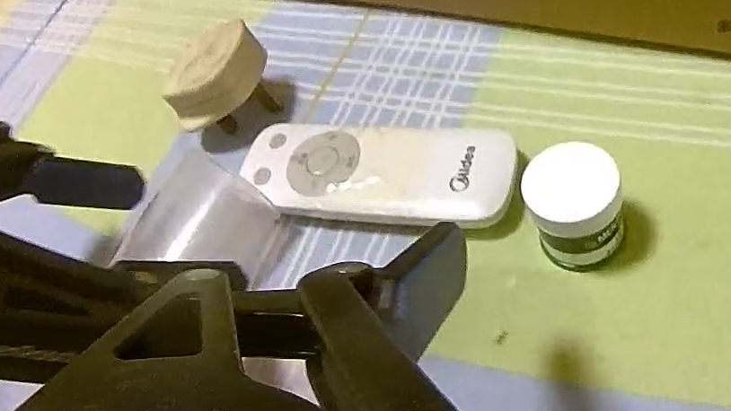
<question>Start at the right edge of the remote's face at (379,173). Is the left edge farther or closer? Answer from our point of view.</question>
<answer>Farther</answer>
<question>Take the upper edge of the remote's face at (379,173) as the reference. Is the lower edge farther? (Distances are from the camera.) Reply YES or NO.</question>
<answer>NO</answer>
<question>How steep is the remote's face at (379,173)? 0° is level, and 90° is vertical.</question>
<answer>1°</answer>
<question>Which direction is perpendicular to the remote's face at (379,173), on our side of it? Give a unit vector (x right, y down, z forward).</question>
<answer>(-0.36, -0.54, -0.76)</answer>
